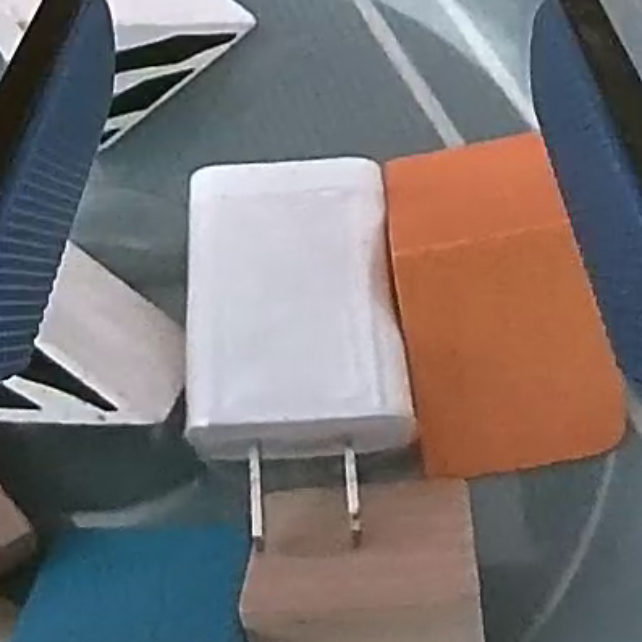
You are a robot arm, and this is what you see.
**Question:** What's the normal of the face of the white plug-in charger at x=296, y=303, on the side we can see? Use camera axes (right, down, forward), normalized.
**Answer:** [-0.11, -0.36, -0.93]

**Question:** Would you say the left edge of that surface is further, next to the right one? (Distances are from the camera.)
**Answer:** yes

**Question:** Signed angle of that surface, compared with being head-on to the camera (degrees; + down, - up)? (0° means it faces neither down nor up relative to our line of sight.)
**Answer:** -22

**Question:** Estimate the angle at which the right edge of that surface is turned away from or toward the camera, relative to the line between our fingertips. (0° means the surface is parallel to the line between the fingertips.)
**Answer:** 7 degrees toward the camera

